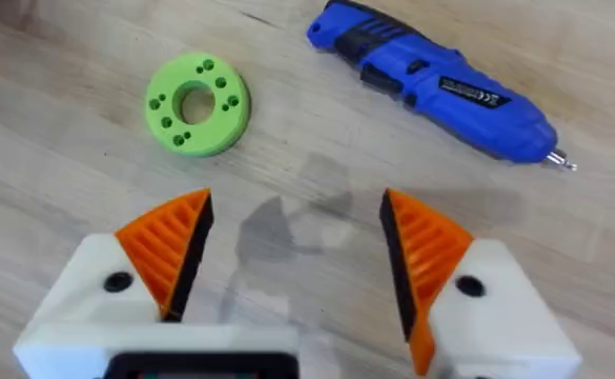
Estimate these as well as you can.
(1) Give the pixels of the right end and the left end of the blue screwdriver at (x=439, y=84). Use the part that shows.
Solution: (x=573, y=171) and (x=320, y=8)
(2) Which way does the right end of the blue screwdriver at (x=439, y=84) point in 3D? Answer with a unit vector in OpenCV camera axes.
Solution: [0.77, 0.61, -0.18]
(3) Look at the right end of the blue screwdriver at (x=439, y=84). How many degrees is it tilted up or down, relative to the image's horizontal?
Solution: Down by 33 deg.
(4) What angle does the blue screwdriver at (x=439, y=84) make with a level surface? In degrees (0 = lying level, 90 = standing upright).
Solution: 7 deg.
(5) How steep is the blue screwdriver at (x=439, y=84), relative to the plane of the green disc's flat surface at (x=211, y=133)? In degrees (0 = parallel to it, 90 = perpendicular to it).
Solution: 6 deg.
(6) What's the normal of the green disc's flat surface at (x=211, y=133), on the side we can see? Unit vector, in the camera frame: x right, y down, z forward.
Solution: [-0.05, -0.04, -1.00]
